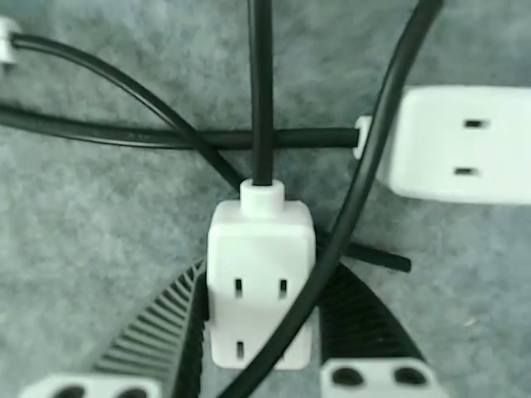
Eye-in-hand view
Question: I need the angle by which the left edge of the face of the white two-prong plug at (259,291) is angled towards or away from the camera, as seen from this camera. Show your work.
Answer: Normal (right, down, forward): [-0.08, 0.30, -0.95]
Result: 6° away from the camera

